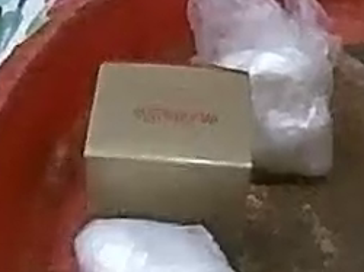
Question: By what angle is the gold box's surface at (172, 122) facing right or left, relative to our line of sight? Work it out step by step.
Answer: Normal (right, down, forward): (0.05, -0.72, -0.69)
Result: Right by 3 degrees.

